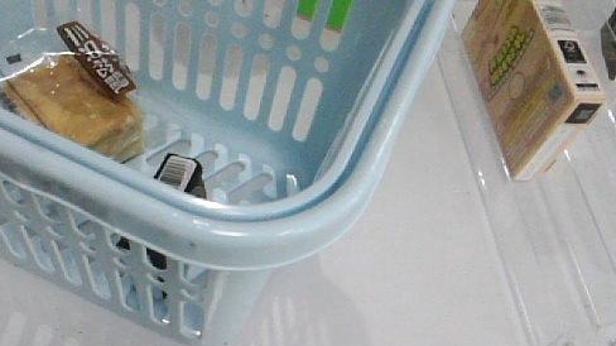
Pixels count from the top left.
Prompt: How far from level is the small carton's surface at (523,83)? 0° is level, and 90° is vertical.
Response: 89 degrees.

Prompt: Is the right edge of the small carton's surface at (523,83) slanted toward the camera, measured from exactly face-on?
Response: Yes.

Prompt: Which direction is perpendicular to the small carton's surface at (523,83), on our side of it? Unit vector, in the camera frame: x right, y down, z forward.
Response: (-0.96, -0.02, -0.26)

